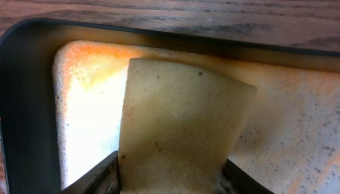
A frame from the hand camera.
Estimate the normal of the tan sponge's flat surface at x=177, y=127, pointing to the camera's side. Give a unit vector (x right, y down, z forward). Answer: x=-0.05, y=0.16, z=-0.99
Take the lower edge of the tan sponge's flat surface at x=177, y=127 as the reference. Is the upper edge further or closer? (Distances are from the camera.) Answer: Closer.
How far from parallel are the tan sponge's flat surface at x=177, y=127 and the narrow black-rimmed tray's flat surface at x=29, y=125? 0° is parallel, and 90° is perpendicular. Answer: 80 degrees.
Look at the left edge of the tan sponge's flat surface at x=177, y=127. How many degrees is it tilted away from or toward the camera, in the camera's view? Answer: 1 degree away.
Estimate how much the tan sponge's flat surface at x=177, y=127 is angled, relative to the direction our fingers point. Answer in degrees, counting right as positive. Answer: -4
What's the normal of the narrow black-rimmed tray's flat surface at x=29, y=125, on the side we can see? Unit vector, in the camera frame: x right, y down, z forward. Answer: x=0.97, y=0.17, z=-0.19
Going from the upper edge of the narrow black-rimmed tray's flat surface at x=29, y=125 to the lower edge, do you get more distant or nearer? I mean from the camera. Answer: More distant.
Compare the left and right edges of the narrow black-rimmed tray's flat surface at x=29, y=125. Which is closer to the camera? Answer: Left.
